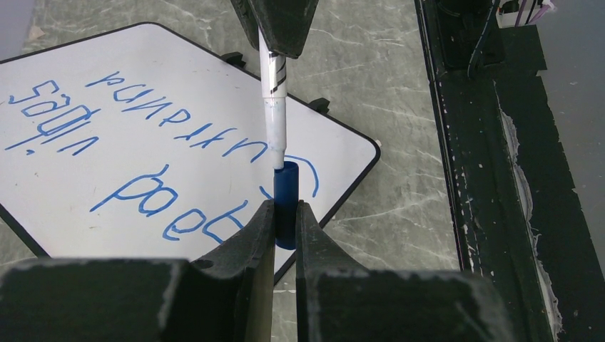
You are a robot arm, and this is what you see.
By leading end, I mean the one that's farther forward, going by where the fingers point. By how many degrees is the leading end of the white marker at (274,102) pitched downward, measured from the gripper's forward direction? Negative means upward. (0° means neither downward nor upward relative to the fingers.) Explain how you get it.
Ends: upper (269,28); lower (278,169)
Axis, lower to upper (right, down, forward): x=-0.04, y=-0.94, z=-0.34
Fingers: x=0.01, y=-0.77, z=0.64
Result: -59

